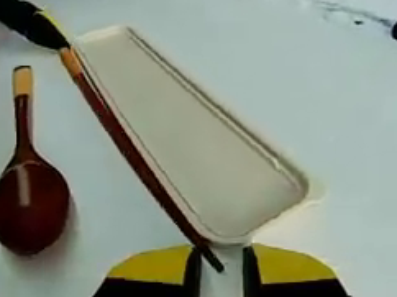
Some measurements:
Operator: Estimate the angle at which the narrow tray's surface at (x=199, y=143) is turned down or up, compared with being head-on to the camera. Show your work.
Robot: Normal (right, down, forward): [-0.07, -0.74, -0.67]
Result: up by 49 degrees
